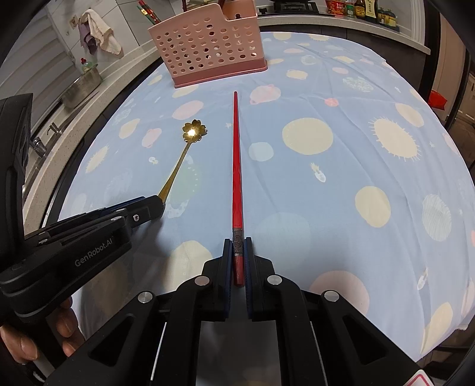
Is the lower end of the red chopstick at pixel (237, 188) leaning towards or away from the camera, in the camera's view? towards
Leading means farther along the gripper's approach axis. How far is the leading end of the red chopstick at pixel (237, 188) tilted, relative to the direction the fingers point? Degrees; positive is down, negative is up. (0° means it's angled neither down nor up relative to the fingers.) -44
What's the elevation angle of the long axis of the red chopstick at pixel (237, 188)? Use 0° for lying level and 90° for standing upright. 2°
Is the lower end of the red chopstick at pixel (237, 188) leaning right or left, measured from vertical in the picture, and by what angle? 1° right
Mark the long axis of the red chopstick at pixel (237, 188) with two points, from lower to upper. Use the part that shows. (239, 286) and (235, 91)
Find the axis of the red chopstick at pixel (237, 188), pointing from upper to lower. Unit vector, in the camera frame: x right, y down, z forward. x=0.02, y=0.84, z=-0.54
